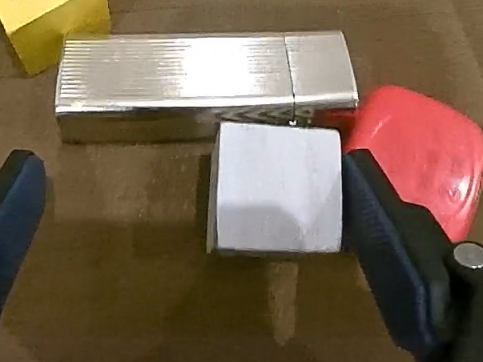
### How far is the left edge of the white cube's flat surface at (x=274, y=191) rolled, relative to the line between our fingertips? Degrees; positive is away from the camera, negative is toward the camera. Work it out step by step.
Normal (right, down, forward): x=0.16, y=-0.19, z=-0.97
Line between the fingertips: x=0.99, y=-0.01, z=0.11
Result: -3

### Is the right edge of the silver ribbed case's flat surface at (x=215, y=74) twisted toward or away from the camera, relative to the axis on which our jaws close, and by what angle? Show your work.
Normal (right, down, forward): x=0.12, y=-0.31, z=-0.94
Line between the fingertips: x=0.99, y=-0.01, z=0.11
Result: 1 degree away

